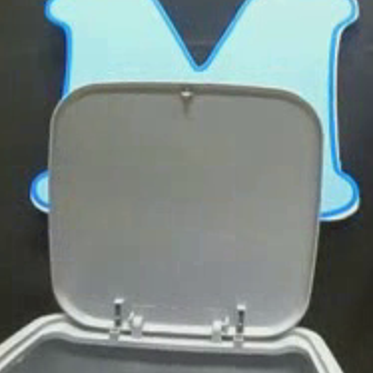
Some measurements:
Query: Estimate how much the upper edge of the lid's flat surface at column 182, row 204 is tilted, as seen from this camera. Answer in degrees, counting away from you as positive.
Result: -10
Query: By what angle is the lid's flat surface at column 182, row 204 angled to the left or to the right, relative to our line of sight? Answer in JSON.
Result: {"direction": "left", "degrees": 3}
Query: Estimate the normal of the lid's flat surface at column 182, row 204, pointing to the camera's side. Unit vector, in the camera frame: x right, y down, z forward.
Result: x=-0.04, y=0.14, z=-0.99
